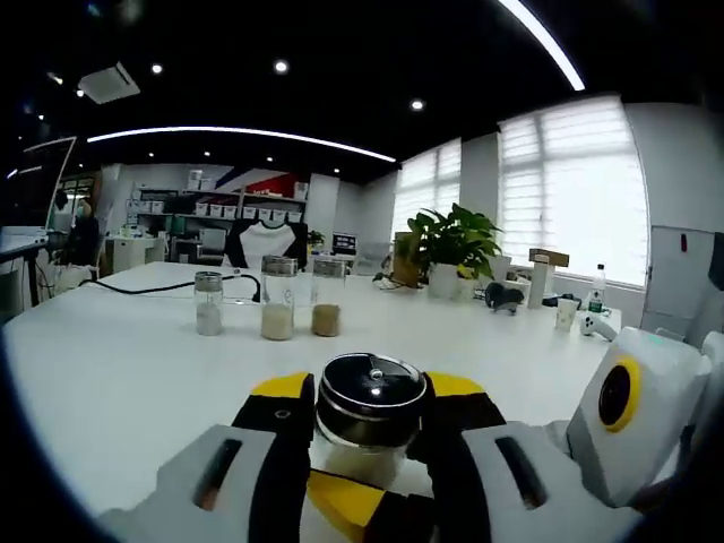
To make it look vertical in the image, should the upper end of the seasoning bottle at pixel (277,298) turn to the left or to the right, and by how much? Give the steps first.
Ends: upper (279,257); lower (277,340)
Result: turn it 1° left
